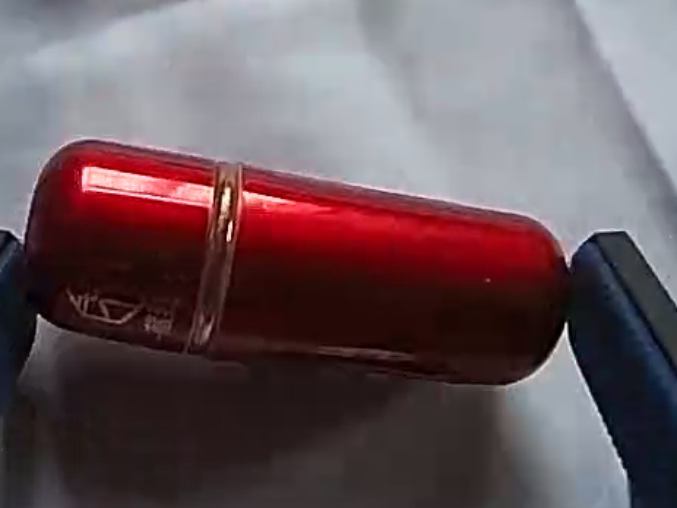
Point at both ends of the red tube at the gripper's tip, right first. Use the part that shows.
(x=565, y=304) and (x=27, y=227)

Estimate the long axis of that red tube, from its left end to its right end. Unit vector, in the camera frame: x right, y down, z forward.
x=0.96, y=0.14, z=0.26

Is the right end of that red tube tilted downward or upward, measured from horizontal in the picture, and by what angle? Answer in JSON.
{"direction": "down", "degrees": 8}

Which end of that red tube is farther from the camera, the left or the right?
the right end

